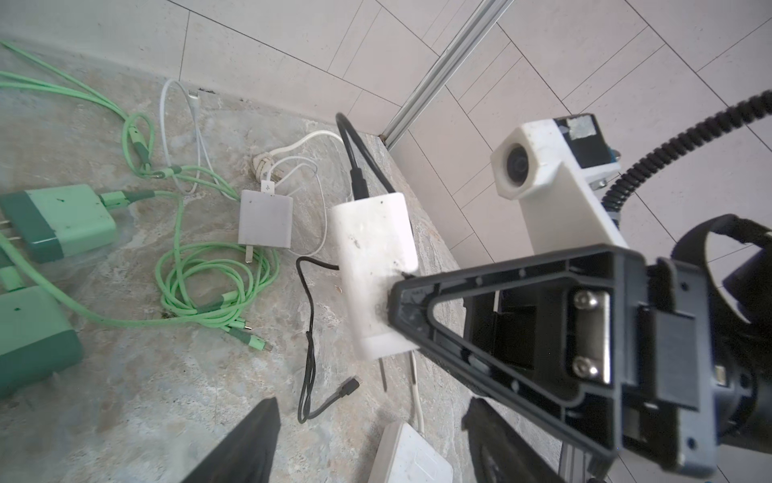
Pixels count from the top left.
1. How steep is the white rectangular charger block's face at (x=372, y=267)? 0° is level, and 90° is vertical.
48 deg
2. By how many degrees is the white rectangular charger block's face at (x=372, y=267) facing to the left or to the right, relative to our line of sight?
2 deg to the right
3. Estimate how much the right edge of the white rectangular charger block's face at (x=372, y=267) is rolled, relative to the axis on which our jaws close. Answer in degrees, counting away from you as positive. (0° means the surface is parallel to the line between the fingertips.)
2
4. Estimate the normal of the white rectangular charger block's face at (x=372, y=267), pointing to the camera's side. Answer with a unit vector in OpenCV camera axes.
[0.09, -0.13, -0.99]
